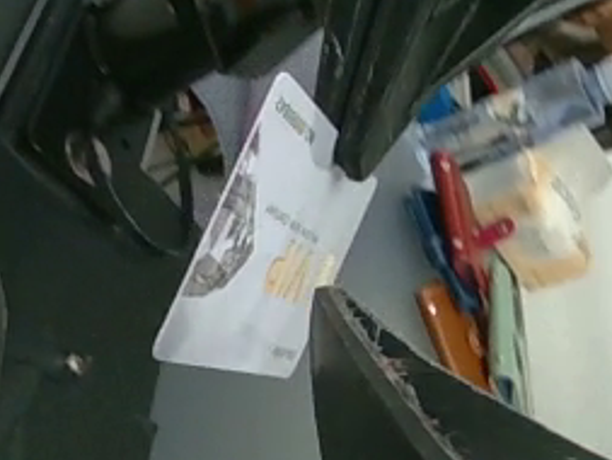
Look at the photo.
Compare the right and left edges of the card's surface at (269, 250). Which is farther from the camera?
Right.
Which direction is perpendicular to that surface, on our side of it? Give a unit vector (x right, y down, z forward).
(0.85, 0.34, -0.40)
